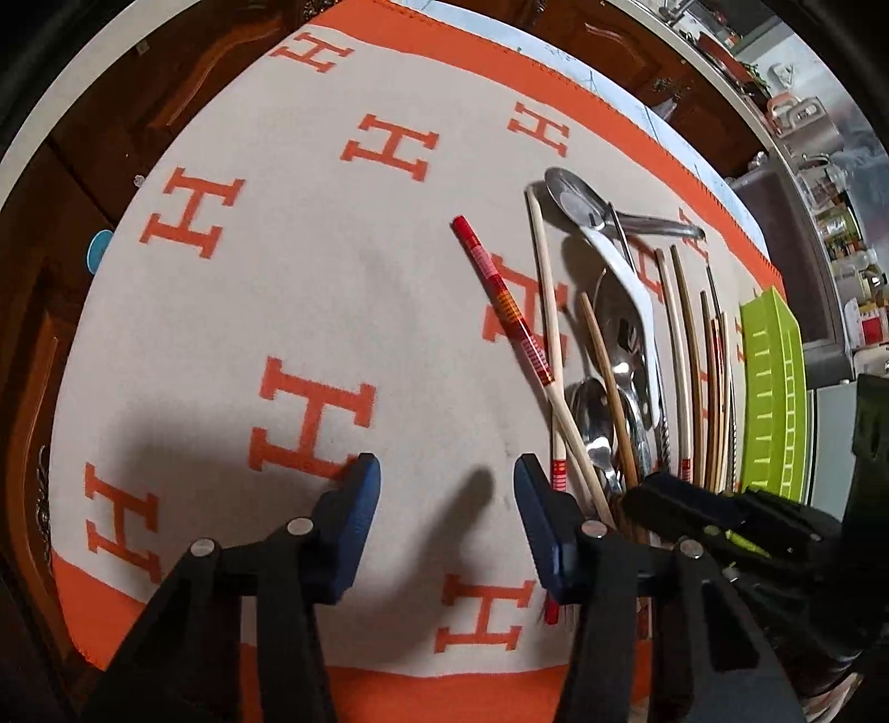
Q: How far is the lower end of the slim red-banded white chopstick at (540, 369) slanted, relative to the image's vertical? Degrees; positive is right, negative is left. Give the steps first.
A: Ends: lower (611, 528); upper (455, 218)
Result: 27
